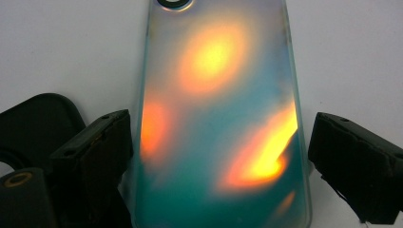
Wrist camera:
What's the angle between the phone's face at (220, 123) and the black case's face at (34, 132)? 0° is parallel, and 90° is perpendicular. 1°
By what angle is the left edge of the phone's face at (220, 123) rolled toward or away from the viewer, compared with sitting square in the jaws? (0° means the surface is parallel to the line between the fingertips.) Toward by 1°
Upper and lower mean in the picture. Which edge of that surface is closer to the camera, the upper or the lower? Lower
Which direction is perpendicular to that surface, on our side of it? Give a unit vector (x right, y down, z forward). (0.02, -0.28, -0.96)
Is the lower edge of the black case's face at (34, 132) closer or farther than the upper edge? Closer
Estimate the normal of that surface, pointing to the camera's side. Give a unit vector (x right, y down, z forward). (0.03, -0.28, -0.96)
